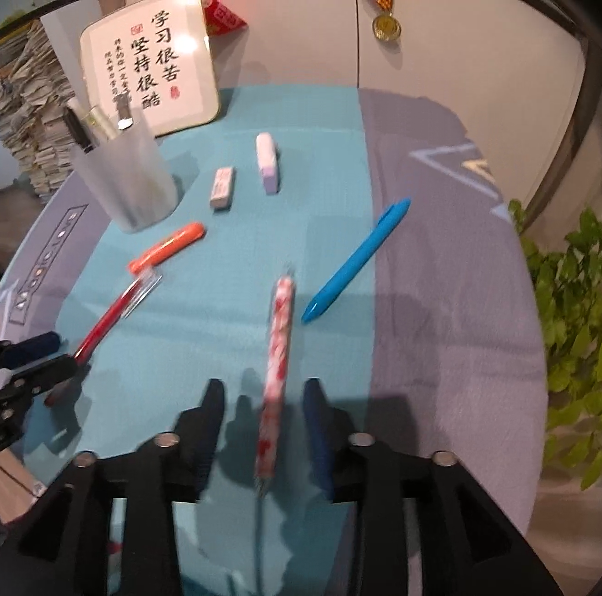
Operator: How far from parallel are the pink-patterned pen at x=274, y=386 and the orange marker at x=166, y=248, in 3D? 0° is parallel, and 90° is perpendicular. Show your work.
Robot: Ends: upper x=285, y=274; lower x=261, y=496
Axis, lower to upper (right, down, forward): x=0.06, y=-0.87, z=0.49
Other ends: right x=203, y=226; left x=129, y=271
Other axis, left to right: x=0.83, y=-0.50, z=0.24
Result: 53°.
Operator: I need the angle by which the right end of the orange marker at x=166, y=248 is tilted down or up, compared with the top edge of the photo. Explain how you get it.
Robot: Ends: right x=203, y=226; left x=129, y=271
Result: 32° up.
